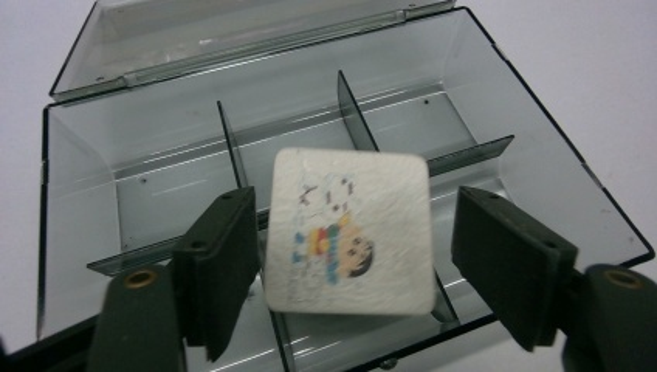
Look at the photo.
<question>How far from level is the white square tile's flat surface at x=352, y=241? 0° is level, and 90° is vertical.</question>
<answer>10°</answer>
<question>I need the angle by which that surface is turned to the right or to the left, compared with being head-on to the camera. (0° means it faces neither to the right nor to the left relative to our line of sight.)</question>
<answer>to the right by 6°</answer>
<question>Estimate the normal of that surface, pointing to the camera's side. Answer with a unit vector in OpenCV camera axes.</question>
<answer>(0.03, -0.28, -0.96)</answer>
